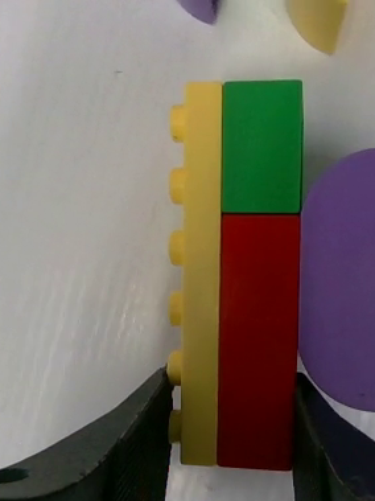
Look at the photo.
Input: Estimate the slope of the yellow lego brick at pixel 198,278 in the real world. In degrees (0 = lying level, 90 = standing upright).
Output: 1 degree.
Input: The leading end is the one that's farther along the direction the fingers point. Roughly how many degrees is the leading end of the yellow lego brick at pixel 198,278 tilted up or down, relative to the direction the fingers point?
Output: 44 degrees up.
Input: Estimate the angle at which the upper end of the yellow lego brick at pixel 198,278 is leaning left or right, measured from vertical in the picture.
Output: 2 degrees right.
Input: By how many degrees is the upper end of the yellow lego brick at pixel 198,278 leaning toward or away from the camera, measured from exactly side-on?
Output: 0 degrees.
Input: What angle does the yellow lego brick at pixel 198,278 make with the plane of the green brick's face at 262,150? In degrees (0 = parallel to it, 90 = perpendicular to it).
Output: 0 degrees.
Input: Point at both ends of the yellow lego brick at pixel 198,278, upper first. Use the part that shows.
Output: 203,81 and 193,464
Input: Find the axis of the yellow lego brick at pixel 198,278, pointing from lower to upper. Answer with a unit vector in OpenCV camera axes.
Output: [0.03, -1.00, 0.06]
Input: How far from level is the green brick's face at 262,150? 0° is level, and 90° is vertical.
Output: 5 degrees.
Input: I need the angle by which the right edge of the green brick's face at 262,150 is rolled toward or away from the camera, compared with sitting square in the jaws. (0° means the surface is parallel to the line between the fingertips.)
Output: 5 degrees toward.
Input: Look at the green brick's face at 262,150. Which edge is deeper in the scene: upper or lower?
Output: Upper.
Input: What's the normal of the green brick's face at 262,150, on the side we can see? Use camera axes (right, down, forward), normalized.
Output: [-0.22, -0.07, -0.97]
